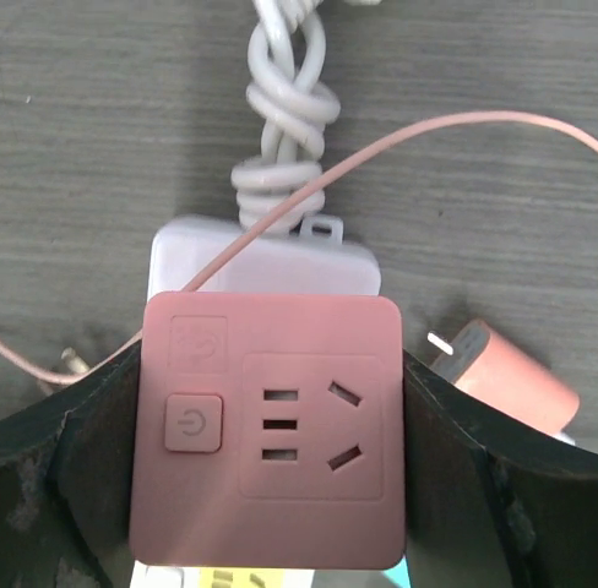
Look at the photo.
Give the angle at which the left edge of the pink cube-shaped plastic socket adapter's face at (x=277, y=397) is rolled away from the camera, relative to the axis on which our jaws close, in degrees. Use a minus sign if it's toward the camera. 0
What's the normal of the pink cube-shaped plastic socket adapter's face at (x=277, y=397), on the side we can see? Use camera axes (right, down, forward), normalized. [0.02, -0.25, -0.97]
